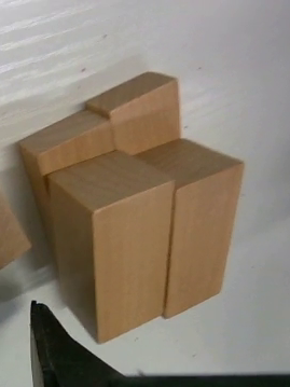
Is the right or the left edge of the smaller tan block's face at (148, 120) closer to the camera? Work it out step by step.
Normal (right, down, forward): x=0.62, y=0.36, z=-0.70
Result: left
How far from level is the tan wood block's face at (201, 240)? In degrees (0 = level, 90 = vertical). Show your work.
Normal (right, down, forward): x=0.62, y=0.39, z=-0.68
Up: x=0.62, y=0.40, z=-0.68
Result: 1 deg
